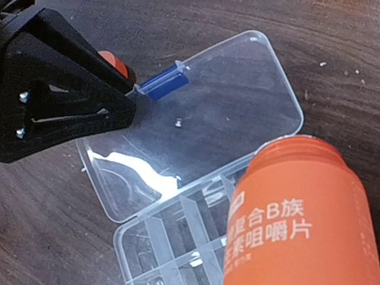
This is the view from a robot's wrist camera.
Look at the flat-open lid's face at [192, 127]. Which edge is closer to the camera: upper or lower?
The lower edge.
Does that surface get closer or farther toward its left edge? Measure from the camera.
Farther.
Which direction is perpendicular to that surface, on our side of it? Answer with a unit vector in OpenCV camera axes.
[-0.43, -0.35, -0.83]
